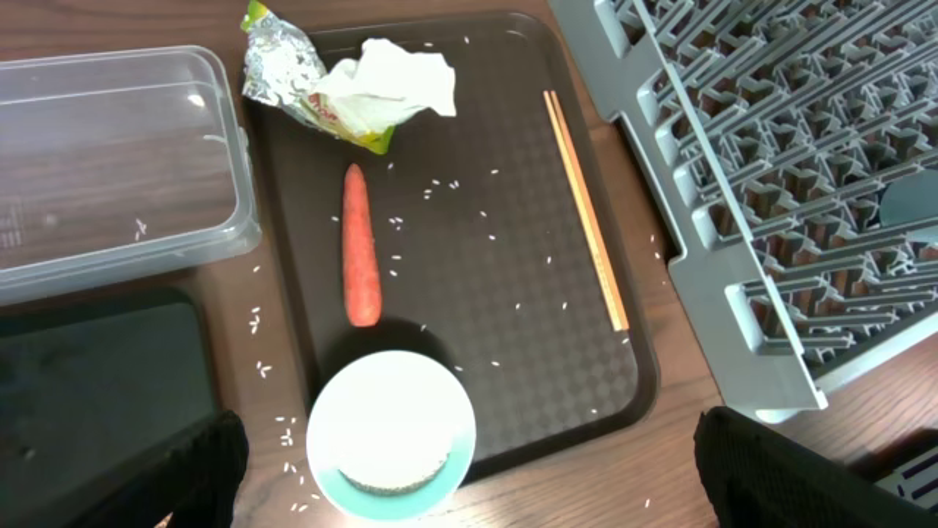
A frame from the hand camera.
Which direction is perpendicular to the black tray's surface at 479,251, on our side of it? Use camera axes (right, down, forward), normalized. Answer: (0.19, -0.17, -0.97)
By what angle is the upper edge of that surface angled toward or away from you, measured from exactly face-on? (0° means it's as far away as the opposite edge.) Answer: away from me by 12°
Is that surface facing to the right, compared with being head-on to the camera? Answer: yes
